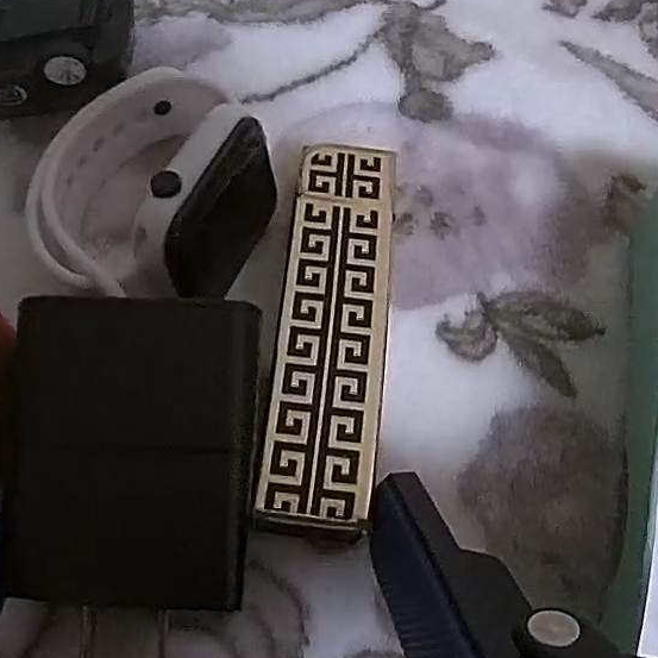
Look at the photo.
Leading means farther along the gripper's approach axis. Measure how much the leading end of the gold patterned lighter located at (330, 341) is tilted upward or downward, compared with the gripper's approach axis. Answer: 48° up.
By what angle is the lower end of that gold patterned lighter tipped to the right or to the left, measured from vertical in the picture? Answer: 7° left.
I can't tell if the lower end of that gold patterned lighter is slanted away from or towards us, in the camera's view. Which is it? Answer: Towards.
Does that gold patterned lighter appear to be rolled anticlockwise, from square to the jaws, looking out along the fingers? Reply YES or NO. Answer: NO
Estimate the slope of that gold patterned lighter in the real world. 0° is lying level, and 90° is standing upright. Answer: 0°.
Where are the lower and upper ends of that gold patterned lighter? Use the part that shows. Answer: (301, 535) and (351, 145)
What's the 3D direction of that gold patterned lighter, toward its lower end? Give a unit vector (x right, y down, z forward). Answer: x=-0.11, y=0.90, z=-0.43
